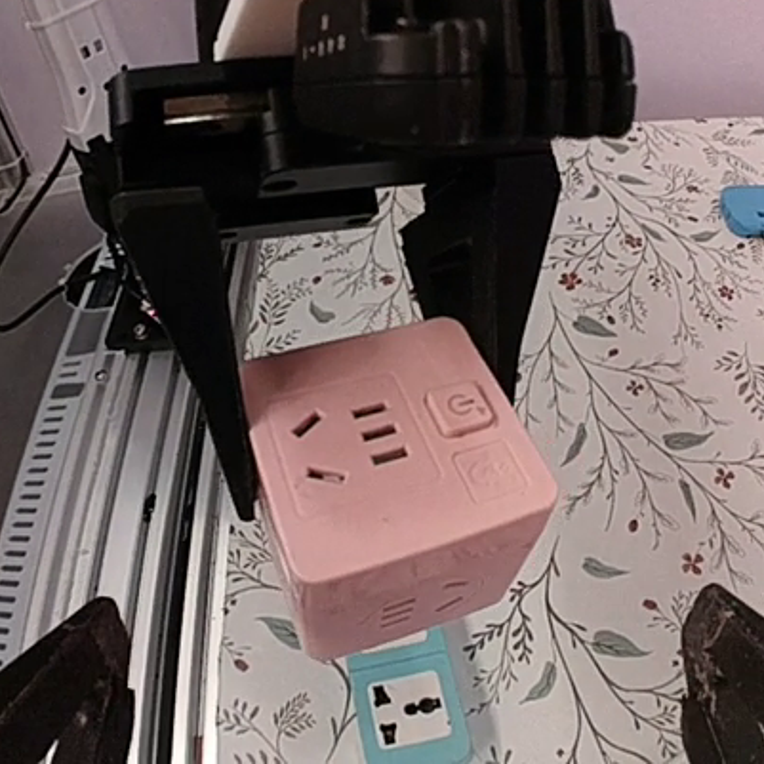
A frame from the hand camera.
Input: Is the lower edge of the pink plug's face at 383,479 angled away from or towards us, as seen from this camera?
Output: Towards us.
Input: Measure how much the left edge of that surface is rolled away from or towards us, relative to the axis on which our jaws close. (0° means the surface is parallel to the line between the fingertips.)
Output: Towards us by 4°.
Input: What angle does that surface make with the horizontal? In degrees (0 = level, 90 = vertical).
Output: 9°.
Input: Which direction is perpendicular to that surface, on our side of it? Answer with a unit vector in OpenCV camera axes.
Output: x=0.04, y=-0.63, z=-0.77
